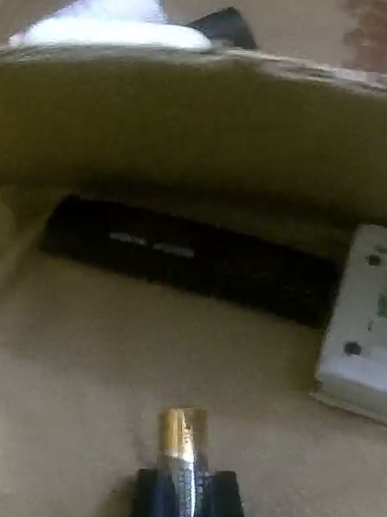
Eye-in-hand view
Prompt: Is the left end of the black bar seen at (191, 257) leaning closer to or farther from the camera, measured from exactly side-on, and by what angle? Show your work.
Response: Ends: left (47, 219); right (333, 299)
Axis, right to left (right, down, forward): (-0.94, -0.26, 0.24)
Result: 15 deg farther

